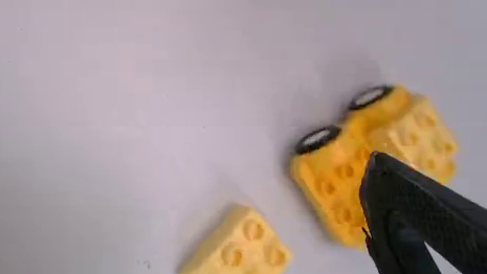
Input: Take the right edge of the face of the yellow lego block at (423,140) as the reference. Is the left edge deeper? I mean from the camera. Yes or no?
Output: No.
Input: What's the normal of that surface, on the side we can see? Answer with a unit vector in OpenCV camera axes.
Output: x=0.41, y=-0.06, z=-0.91
